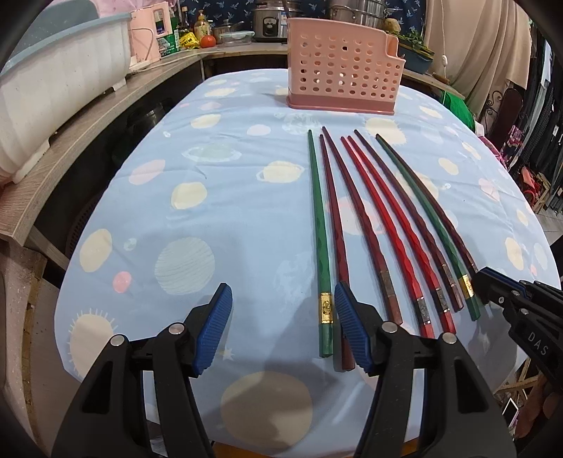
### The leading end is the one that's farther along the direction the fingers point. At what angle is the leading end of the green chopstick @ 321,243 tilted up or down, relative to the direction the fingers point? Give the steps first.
Ends: upper 309,130; lower 326,357
Axis, lower to upper (right, down, forward): x=0.04, y=-0.81, z=0.59
Fingers: x=-0.01, y=-0.27, z=0.96
Result: up by 39°

